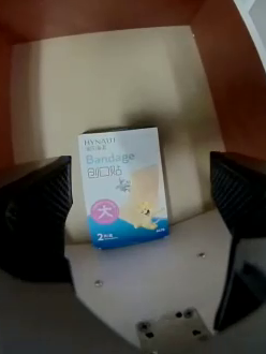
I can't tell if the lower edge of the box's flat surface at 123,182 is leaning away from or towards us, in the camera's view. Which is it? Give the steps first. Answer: Normal (right, down, forward): x=0.09, y=0.29, z=-0.95
Result: Away from us
